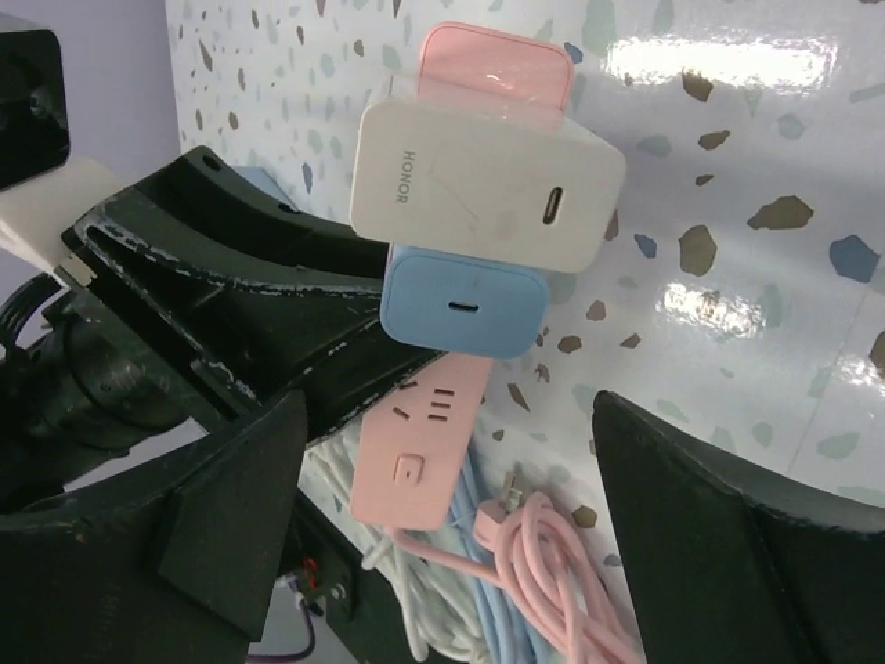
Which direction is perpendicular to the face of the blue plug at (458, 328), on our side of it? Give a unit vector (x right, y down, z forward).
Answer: x=-0.04, y=0.51, z=-0.86
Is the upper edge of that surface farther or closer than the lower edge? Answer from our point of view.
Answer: closer
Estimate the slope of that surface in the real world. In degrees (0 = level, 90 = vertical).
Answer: 46°
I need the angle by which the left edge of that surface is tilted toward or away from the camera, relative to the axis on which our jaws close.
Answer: away by 1°
